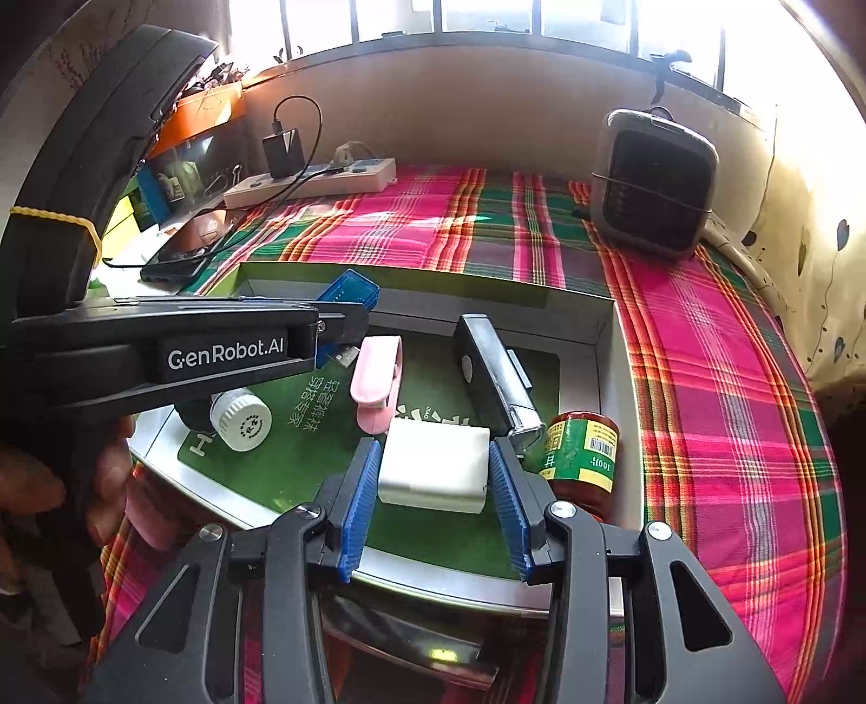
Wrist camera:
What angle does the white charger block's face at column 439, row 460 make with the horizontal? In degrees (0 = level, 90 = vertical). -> 4°
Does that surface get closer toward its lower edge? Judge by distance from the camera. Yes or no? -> yes
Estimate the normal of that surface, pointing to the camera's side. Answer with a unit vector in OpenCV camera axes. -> (0.02, -0.65, -0.76)
